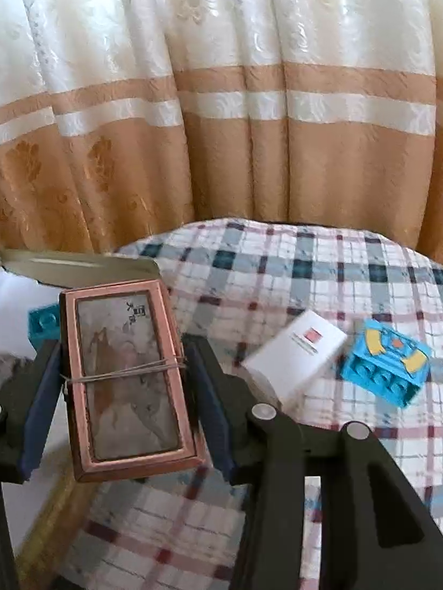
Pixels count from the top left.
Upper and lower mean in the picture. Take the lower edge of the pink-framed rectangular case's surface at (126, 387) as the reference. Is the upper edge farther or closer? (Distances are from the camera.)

Farther

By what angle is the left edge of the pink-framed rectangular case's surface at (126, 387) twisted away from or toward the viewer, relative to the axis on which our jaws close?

3 deg away

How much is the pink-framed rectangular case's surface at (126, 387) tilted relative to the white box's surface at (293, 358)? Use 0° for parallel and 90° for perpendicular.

17 deg

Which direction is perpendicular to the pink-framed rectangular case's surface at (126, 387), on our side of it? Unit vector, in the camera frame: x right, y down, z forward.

x=0.20, y=-0.54, z=-0.82

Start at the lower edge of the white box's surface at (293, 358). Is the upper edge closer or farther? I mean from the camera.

Farther

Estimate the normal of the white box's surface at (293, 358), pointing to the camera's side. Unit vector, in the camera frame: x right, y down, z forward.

x=-0.02, y=-0.70, z=-0.71

